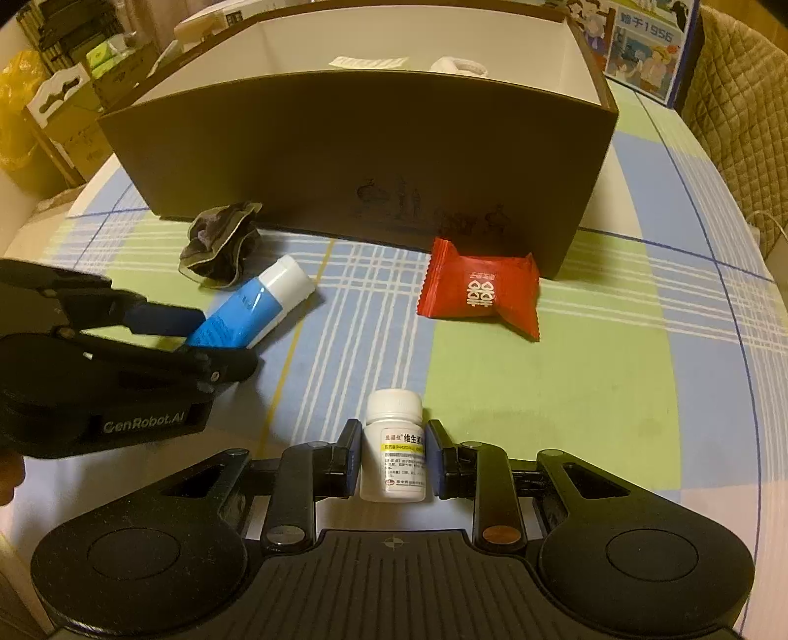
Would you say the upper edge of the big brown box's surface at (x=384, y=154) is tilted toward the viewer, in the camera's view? yep
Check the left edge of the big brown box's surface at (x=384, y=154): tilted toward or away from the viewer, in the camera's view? away from the viewer
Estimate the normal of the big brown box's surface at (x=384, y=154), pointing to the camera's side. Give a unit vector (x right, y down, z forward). [-0.30, 0.84, -0.46]
